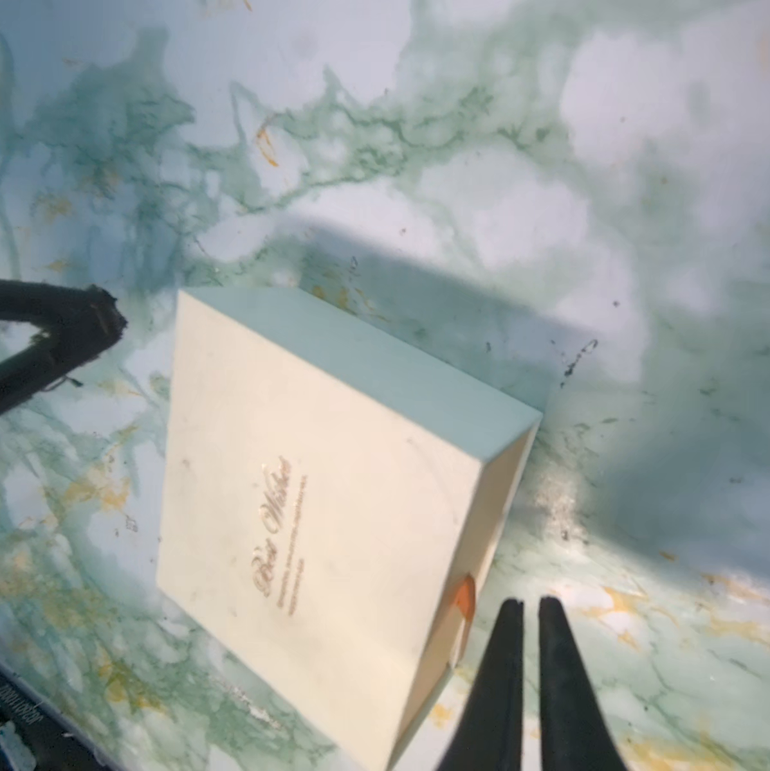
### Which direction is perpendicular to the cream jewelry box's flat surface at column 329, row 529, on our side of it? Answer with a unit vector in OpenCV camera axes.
(-0.62, 0.17, -0.77)

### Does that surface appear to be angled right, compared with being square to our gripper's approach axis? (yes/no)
No.

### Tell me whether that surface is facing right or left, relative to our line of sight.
Left.

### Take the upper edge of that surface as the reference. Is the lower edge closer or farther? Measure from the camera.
Farther.

